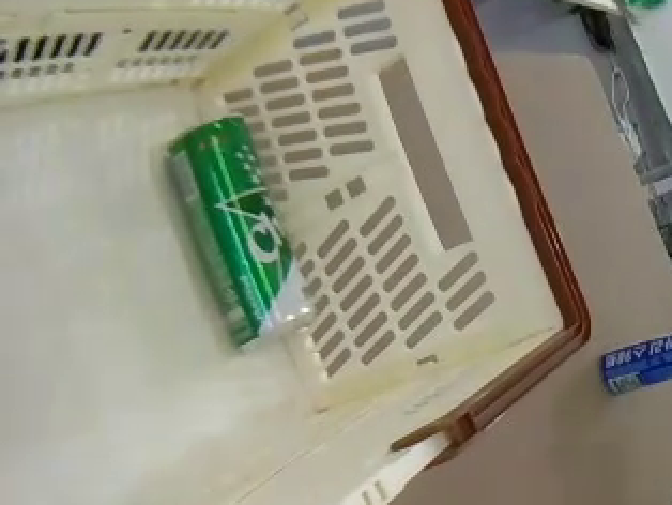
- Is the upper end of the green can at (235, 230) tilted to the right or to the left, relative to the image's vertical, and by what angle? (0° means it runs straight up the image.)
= 19° to the left
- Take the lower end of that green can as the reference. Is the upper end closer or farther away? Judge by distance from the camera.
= Farther away
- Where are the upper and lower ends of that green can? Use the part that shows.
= (202, 125) and (273, 334)
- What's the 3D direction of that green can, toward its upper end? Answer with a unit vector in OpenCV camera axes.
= (-0.36, -0.93, 0.08)
